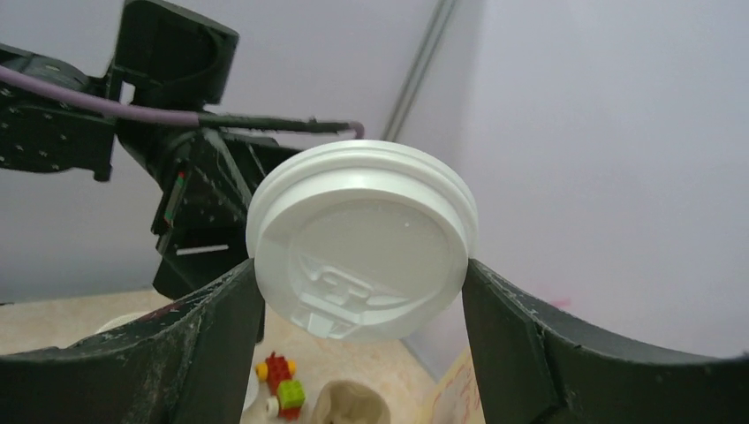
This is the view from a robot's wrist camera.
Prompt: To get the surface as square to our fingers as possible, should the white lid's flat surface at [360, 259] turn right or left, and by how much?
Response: turn it 3 degrees left

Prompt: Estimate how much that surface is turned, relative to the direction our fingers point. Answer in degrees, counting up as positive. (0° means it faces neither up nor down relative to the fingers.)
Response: 19

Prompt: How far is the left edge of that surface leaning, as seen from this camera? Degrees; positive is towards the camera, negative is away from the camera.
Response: 1

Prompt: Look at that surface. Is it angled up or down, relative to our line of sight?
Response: down

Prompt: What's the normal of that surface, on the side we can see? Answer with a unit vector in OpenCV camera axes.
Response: [0.05, 0.51, -0.86]

